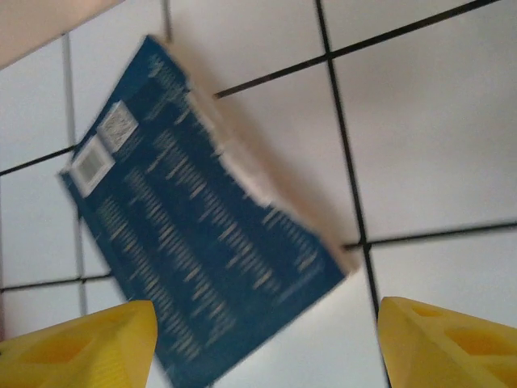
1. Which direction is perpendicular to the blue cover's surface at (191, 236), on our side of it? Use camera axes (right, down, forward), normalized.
[-0.40, -0.07, -0.91]
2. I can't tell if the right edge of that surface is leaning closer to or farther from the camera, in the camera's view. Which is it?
closer
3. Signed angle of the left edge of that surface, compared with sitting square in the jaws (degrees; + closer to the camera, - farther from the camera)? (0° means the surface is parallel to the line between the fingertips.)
-23
